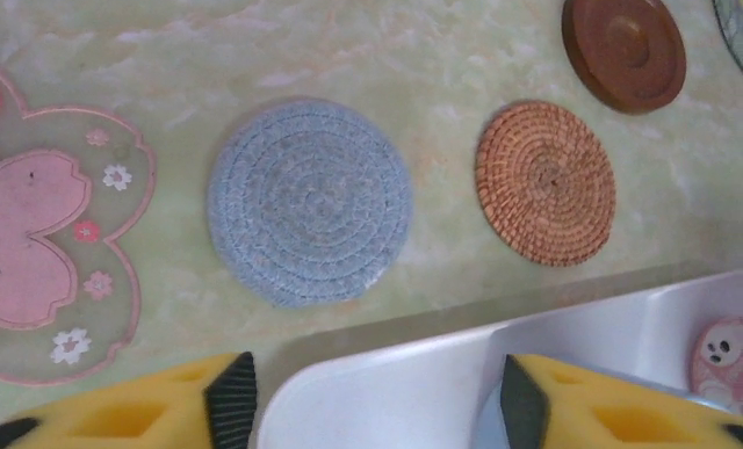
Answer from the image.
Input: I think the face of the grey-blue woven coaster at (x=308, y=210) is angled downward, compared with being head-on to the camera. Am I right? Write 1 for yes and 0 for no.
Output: 0
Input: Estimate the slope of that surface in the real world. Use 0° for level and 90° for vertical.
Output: 1 degree
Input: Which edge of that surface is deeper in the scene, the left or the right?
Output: right
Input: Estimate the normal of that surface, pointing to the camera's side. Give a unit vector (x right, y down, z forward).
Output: [0.33, -0.14, -0.93]
